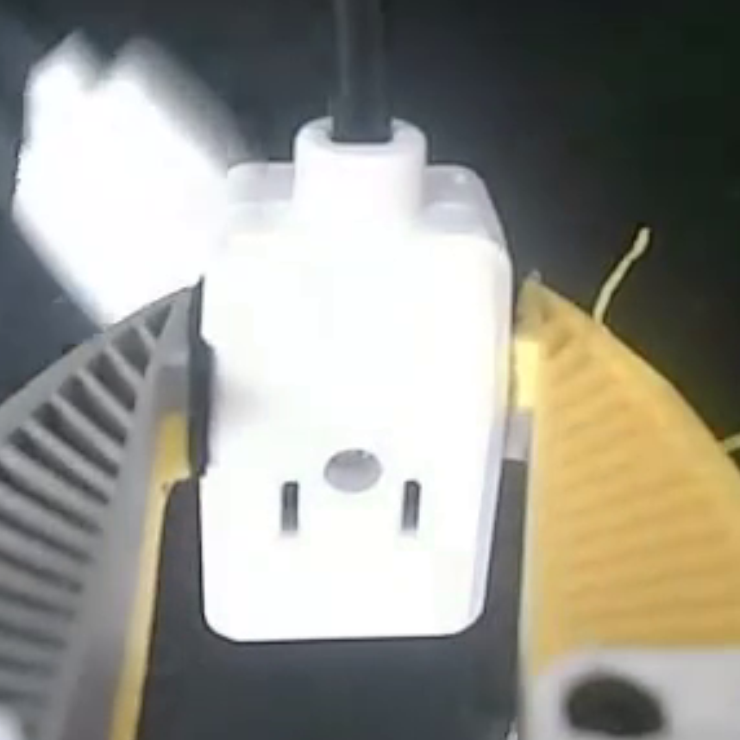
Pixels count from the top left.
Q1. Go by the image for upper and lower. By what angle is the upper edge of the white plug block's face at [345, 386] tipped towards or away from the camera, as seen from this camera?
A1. towards by 32 degrees

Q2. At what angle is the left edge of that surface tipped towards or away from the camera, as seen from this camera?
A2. towards by 1 degree

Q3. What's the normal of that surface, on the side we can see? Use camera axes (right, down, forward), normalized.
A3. (0.04, 0.51, -0.86)

